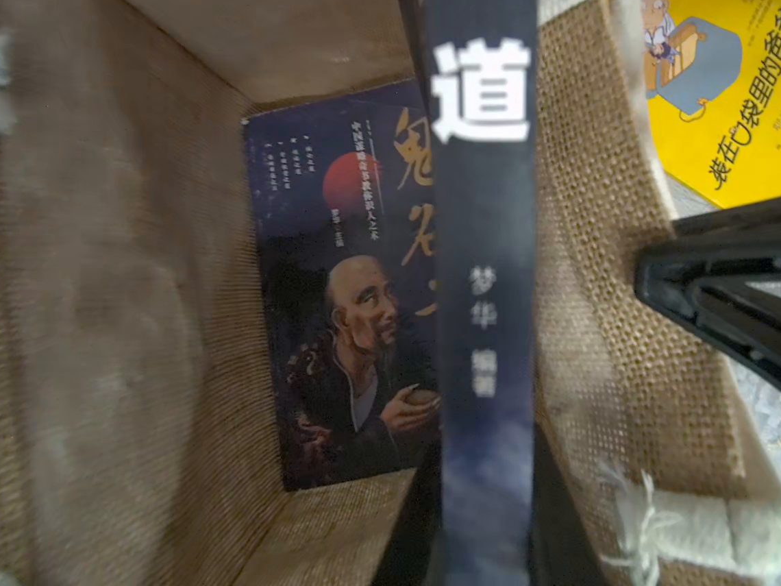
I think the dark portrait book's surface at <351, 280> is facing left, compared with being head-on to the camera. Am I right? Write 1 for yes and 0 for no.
1
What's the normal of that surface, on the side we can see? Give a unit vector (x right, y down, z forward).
x=-0.19, y=0.13, z=-0.97
